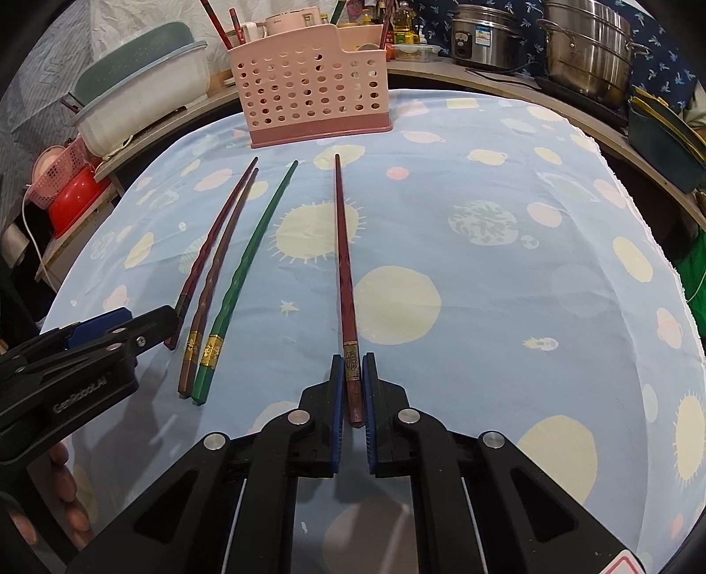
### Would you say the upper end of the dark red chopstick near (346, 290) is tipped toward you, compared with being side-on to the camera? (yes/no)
No.

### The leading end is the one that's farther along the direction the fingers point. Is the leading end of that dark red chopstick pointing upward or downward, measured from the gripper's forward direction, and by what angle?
38° up.

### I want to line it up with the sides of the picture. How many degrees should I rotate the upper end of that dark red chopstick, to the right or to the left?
Turn it 4° right.

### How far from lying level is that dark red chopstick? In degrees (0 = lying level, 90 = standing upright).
1°.

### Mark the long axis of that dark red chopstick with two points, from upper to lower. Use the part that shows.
(336, 153) and (357, 427)

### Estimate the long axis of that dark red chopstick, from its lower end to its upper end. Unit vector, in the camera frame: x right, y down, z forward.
x=-0.08, y=-0.77, z=0.63

